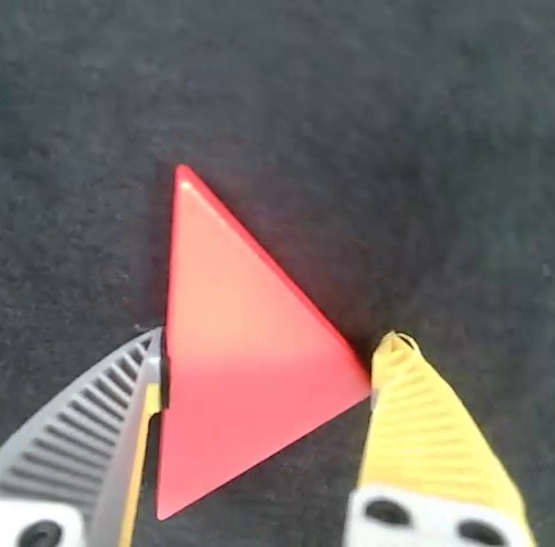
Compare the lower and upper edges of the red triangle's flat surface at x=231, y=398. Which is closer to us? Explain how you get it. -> Normal (right, down, forward): x=0.04, y=0.51, z=-0.86
Result: Upper
